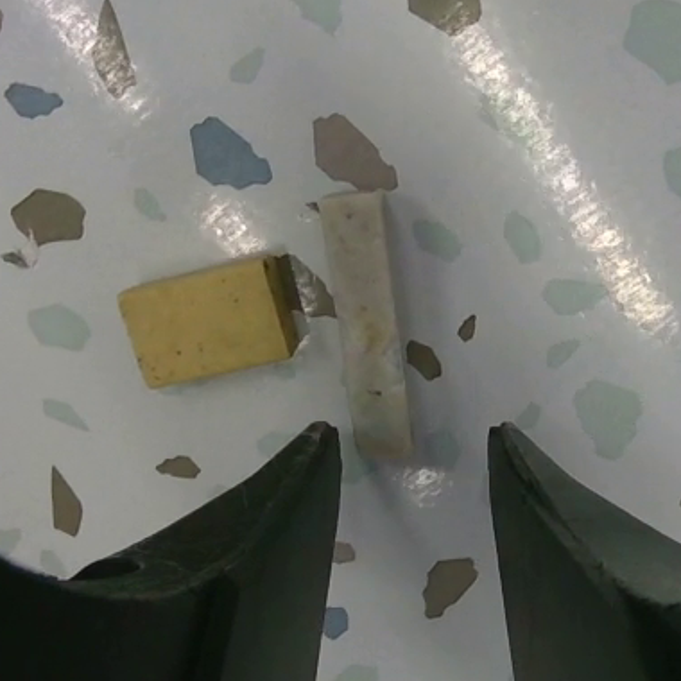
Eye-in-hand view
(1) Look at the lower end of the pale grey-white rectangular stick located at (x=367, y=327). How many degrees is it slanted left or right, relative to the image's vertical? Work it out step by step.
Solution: Ends: lower (x=388, y=458); upper (x=347, y=193)
Result: 9 deg right
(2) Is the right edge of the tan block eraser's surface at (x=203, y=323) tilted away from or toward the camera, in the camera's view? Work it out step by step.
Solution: Normal (right, down, forward): [-0.12, 0.24, -0.96]
Result: toward
